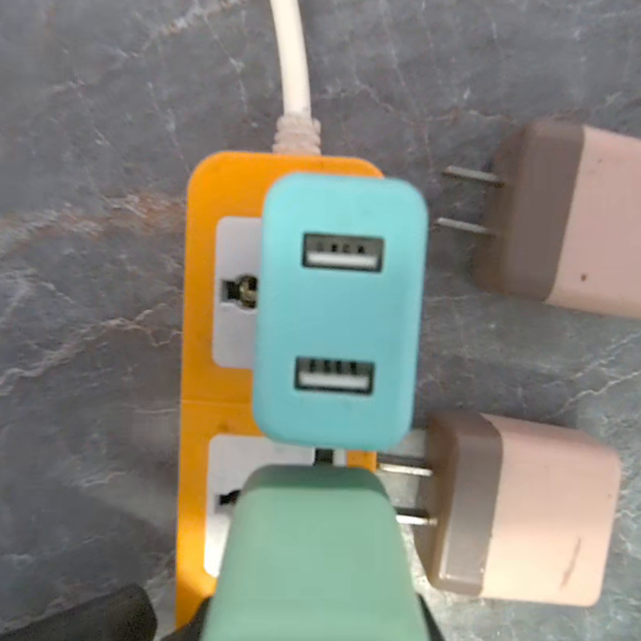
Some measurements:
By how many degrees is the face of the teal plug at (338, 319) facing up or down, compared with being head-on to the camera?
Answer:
down by 5 degrees
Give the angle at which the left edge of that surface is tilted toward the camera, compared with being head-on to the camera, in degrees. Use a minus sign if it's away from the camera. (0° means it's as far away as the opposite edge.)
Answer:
2
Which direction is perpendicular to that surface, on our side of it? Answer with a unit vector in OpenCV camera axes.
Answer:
[0.01, 0.10, -1.00]
